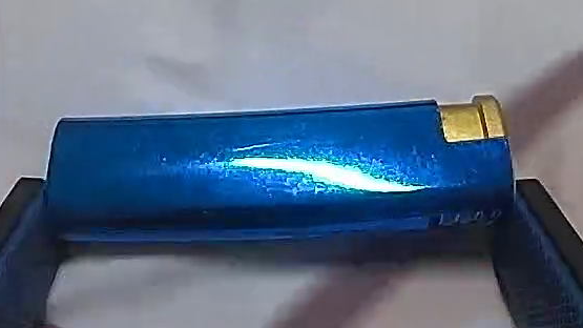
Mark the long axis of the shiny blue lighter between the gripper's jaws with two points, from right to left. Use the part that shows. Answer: x=512, y=160 and x=45, y=184
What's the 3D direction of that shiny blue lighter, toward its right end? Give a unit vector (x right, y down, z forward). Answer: x=1.00, y=-0.06, z=-0.01
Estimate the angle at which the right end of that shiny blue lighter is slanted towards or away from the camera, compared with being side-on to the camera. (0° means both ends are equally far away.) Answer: 2 degrees towards the camera
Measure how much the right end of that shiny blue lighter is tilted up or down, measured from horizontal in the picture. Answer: 3 degrees up
